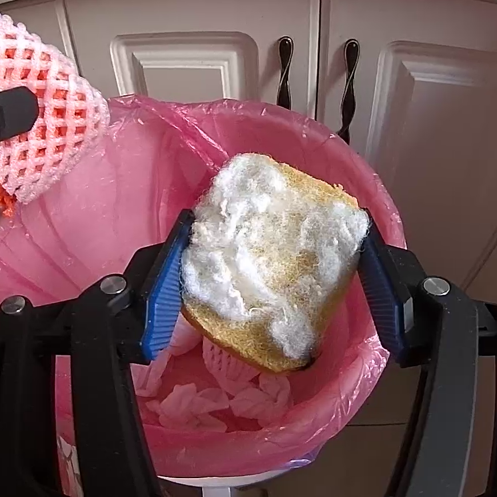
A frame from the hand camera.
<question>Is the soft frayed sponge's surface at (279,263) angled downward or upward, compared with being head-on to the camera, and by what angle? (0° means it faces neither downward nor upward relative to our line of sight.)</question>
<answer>Up by 16 degrees.</answer>
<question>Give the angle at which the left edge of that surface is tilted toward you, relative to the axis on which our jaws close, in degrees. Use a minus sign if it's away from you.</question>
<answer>2</answer>
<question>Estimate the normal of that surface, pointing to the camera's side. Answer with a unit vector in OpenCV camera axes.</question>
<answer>(-0.03, -0.32, -0.95)</answer>
